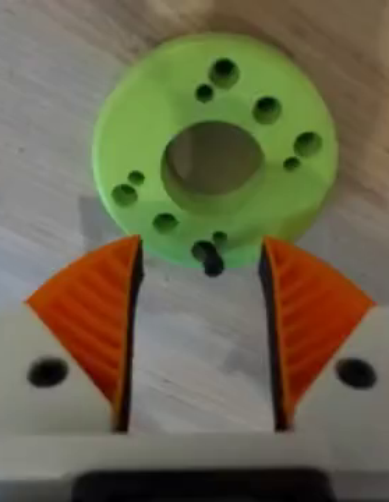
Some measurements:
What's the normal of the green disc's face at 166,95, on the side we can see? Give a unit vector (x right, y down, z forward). x=0.00, y=0.55, z=-0.84
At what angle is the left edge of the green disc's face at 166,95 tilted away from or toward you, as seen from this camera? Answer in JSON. {"direction": "away", "degrees": 3}
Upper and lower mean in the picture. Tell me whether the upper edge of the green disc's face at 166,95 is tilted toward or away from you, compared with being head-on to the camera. toward
